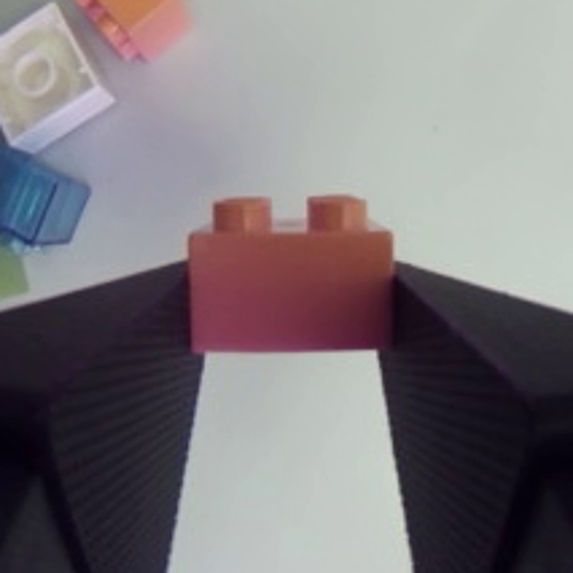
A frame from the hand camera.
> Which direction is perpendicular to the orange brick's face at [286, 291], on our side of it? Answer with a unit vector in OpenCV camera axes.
[-0.01, 0.18, -0.98]
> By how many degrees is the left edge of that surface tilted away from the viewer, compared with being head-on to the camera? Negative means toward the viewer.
1
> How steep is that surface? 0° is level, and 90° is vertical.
5°.
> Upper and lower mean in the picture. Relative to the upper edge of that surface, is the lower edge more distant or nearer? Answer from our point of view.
More distant.
